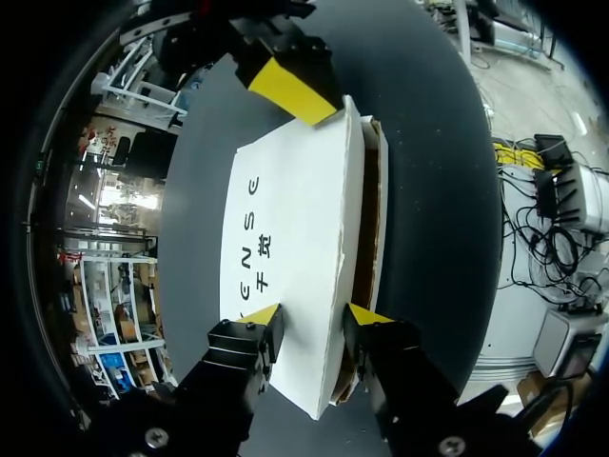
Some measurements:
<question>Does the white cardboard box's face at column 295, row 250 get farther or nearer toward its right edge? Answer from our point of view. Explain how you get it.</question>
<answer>Normal (right, down, forward): (-0.68, -0.10, -0.72)
Result: nearer</answer>
